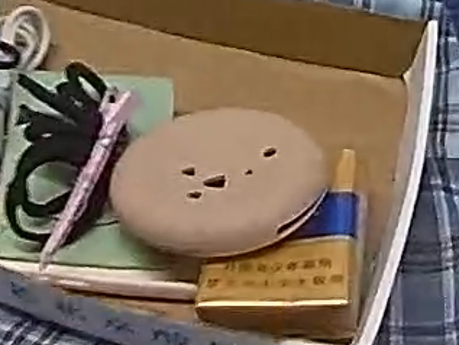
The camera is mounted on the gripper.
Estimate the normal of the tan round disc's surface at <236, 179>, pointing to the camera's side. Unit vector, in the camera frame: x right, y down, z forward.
x=-0.12, y=-0.71, z=-0.69
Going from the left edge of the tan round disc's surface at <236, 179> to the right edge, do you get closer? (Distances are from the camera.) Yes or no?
yes
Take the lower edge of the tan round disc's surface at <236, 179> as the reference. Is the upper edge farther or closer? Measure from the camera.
farther
